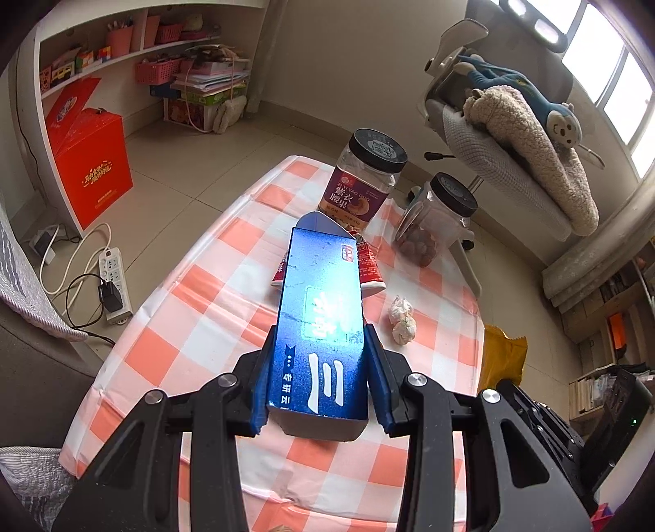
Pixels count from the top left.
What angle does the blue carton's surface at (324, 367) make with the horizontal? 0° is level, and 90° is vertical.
11 deg
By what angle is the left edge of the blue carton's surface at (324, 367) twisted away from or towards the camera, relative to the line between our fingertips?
Towards the camera by 9 deg
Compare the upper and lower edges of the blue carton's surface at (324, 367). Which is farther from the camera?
The upper edge
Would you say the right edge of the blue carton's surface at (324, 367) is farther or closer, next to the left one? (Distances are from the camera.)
Farther
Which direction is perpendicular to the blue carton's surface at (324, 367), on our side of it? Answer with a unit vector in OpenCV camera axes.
x=0.19, y=-0.68, z=-0.71
